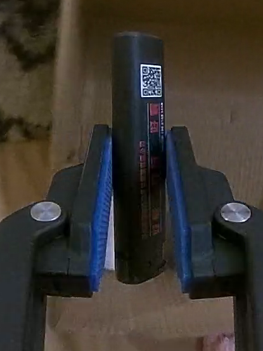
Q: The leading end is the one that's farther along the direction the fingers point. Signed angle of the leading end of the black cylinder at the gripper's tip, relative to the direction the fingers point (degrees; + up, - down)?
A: 65
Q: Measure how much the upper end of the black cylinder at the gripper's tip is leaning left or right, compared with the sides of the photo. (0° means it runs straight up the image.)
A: left by 1 degree
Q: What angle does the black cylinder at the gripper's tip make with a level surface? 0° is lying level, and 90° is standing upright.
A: 21 degrees
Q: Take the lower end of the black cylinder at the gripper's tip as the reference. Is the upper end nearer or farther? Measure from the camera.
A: nearer
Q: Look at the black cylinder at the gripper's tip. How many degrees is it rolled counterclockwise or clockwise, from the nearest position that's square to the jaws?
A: counterclockwise by 1 degree
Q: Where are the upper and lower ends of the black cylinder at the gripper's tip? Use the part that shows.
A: column 136, row 32 and column 140, row 284
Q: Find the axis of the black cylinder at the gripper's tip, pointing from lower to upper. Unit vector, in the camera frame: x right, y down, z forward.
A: (-0.02, -0.98, -0.19)
